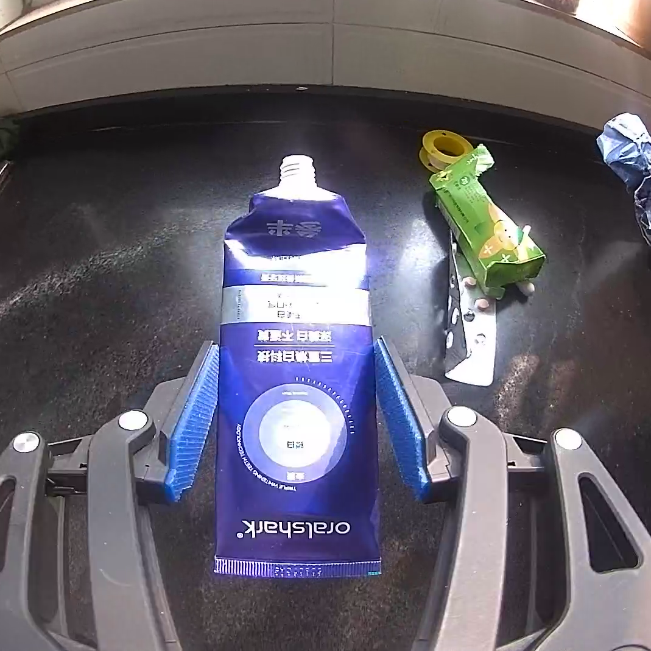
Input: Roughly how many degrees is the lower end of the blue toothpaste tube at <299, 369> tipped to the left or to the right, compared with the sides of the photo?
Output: 1 degree left
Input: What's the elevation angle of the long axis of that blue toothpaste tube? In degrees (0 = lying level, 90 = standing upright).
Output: 12 degrees
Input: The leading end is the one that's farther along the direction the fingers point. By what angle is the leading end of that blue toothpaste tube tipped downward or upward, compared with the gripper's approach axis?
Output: 51 degrees up
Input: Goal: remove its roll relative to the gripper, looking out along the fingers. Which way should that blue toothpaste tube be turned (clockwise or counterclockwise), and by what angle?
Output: Turn it 2 degrees CCW
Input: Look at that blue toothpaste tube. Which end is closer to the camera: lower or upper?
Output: Lower
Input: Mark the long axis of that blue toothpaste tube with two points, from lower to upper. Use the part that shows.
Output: <293, 578> and <303, 156>
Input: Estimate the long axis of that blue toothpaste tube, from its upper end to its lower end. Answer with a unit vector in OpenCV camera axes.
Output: [0.00, 0.97, -0.23]
